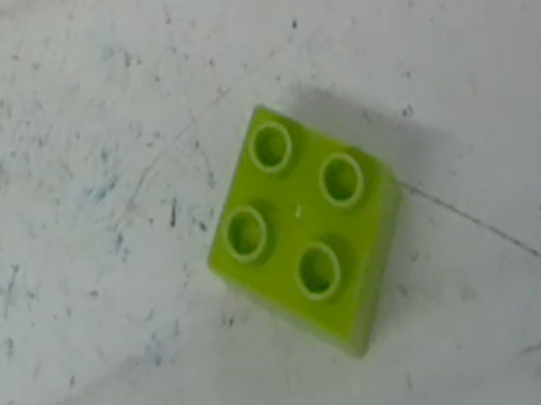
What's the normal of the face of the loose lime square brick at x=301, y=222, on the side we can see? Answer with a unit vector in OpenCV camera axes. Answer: (-0.20, -0.26, -0.94)
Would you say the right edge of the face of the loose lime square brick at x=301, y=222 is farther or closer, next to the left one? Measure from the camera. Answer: Closer.
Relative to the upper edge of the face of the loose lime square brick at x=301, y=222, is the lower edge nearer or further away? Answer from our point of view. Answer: Nearer.
